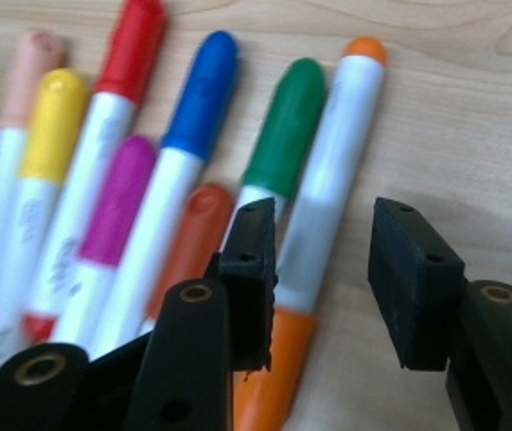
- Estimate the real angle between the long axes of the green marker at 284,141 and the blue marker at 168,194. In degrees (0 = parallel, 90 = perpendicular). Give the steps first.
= Ends: upper 314,60; lower 256,216
Axis, lower to upper (right, down, forward): x=0.35, y=-0.93, z=0.13
Other ends: upper 231,35; lower 103,360
Other axis, lower to upper: x=0.34, y=-0.94, z=0.10
Result: 2 deg
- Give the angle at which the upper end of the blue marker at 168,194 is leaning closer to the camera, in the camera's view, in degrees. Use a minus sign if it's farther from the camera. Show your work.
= Ends: upper 231,35; lower 103,360
Axis, lower to upper (right, down, forward): x=0.34, y=-0.94, z=0.10
Result: -5
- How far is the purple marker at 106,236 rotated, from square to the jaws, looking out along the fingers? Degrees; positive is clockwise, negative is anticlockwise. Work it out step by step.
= Ends: upper 141,136; lower 70,346
Axis, lower to upper (right, down, forward): x=0.28, y=-0.95, z=0.11
Fingers: x=0.07, y=-0.31, z=0.95
Result: 17
